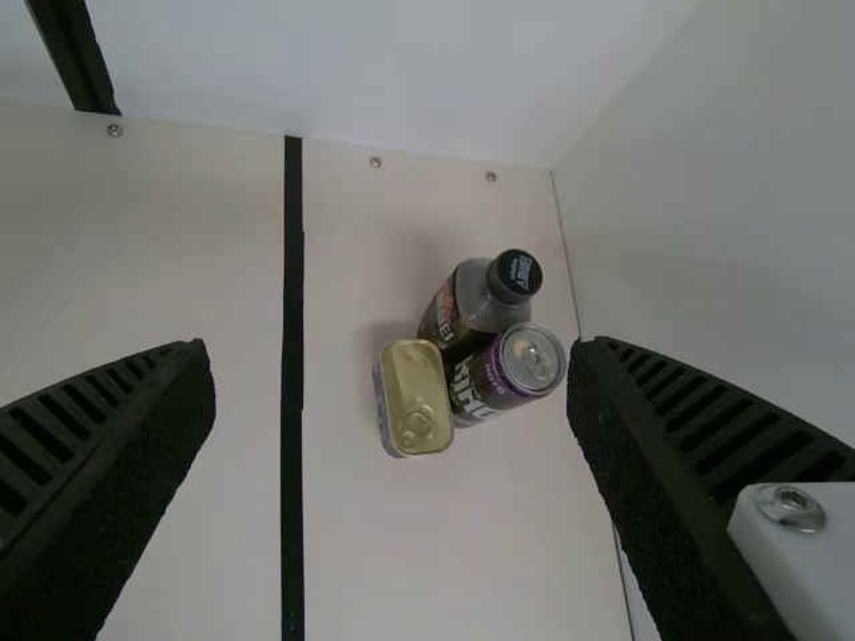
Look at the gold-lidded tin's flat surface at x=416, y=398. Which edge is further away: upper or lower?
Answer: the upper edge
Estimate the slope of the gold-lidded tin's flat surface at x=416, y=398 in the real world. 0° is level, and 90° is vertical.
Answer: 5°
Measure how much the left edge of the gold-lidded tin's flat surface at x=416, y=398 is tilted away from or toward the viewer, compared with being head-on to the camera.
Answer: 13° toward the viewer
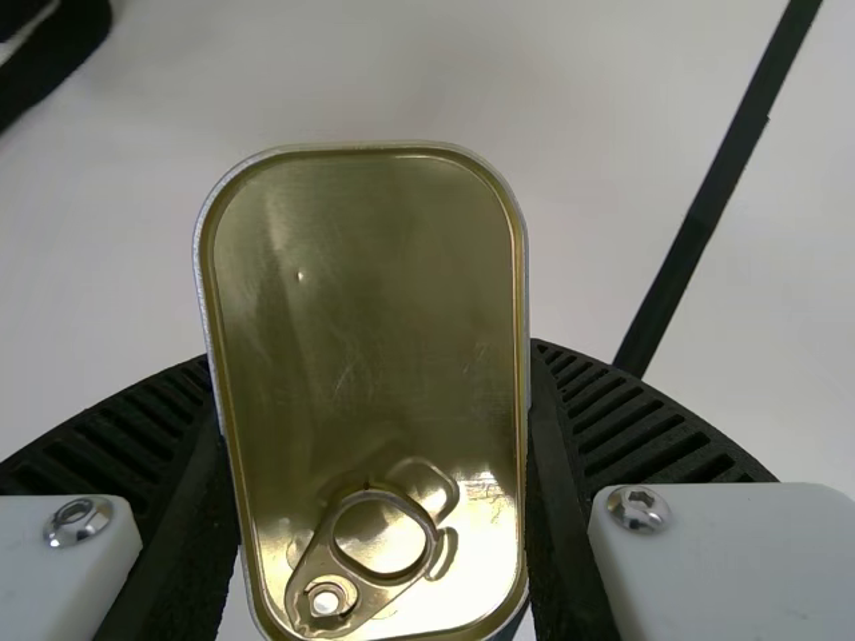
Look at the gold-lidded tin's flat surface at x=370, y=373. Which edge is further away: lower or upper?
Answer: the lower edge
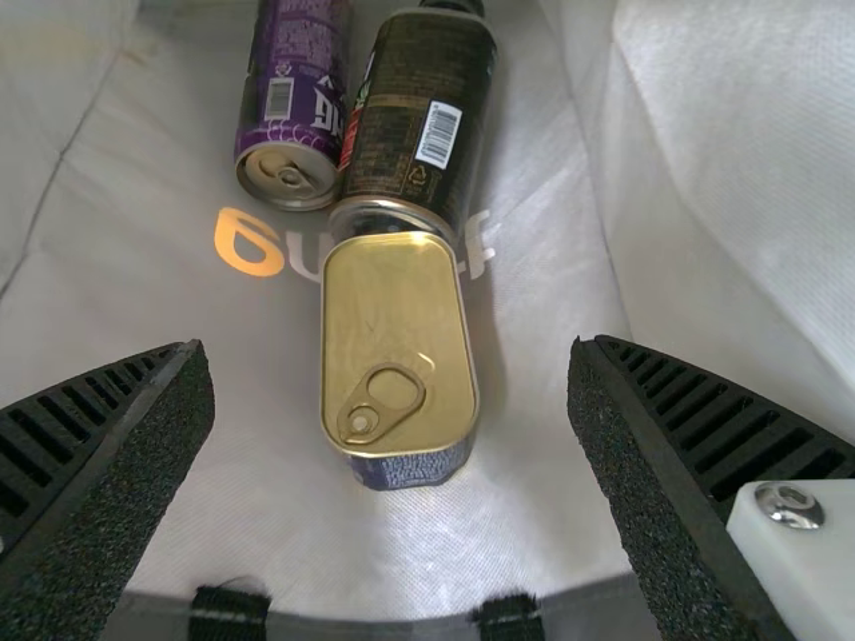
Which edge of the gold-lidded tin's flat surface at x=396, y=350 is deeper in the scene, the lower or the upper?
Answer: the upper edge
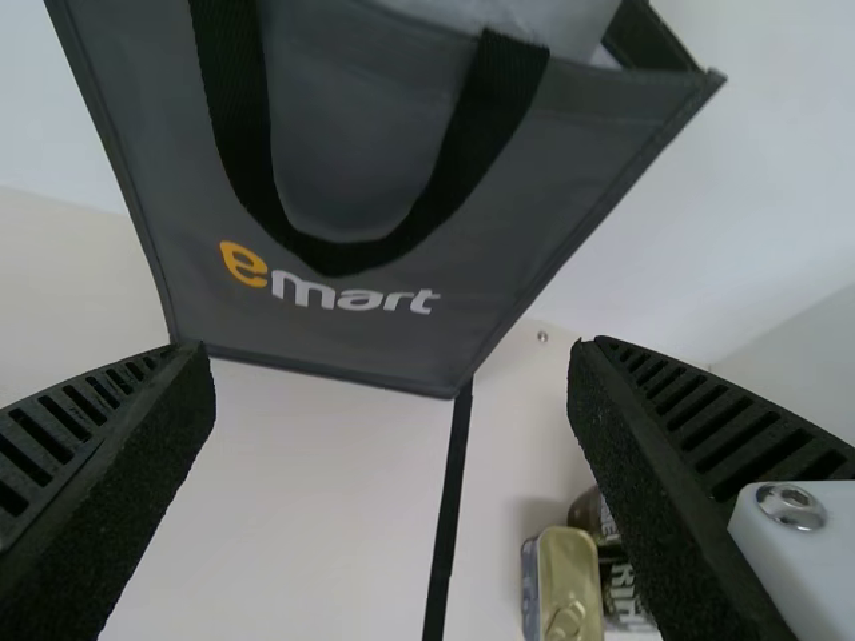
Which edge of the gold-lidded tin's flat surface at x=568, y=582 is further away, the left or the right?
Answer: the right edge
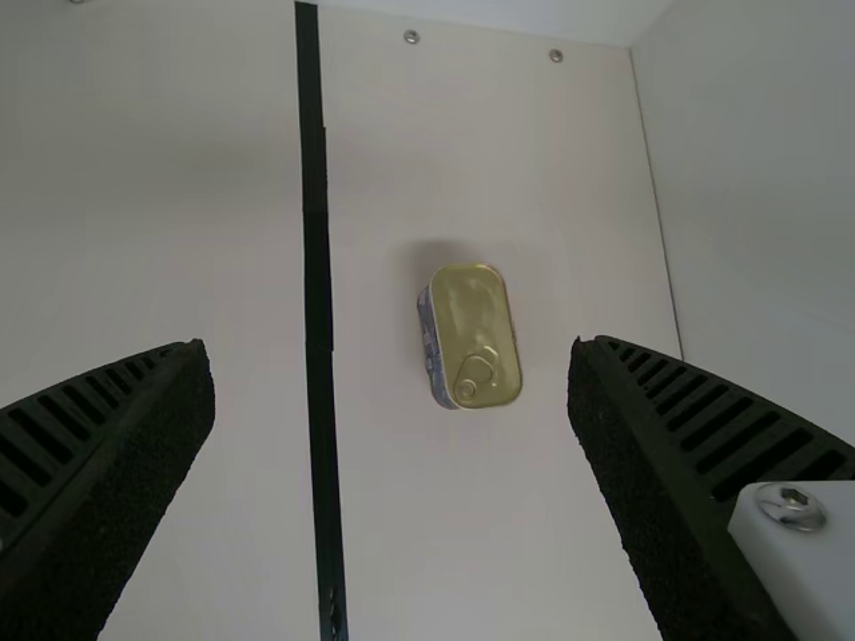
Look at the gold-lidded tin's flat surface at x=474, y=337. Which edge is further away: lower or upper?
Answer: the upper edge
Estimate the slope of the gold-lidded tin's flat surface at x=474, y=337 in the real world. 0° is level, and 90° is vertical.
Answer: 4°
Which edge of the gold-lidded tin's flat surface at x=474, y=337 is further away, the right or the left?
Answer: the right edge
